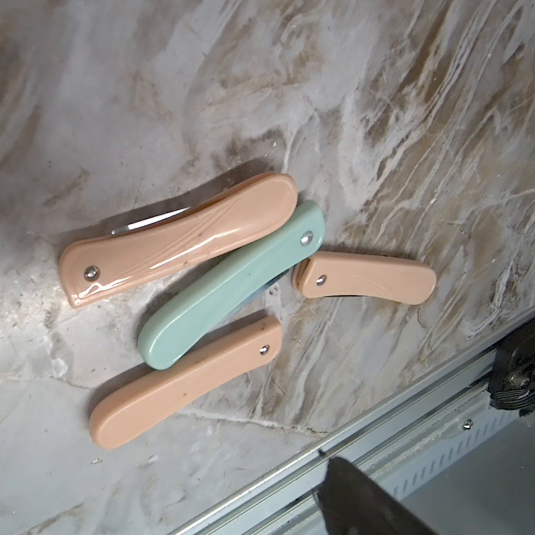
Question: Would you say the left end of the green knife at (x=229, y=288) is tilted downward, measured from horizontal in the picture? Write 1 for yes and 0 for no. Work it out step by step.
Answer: Ends: left (x=141, y=355); right (x=325, y=214)
Result: 1

